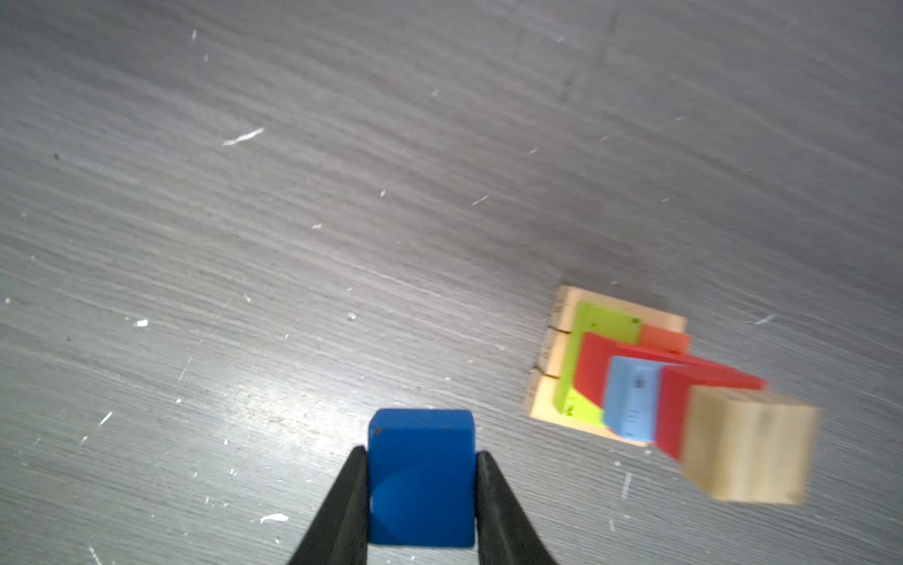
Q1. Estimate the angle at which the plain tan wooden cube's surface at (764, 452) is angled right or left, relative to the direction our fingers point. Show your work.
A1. Normal (right, down, forward): x=0.09, y=0.05, z=-0.99
Fingers: x=-0.05, y=-0.45, z=0.89
Result: right by 2°

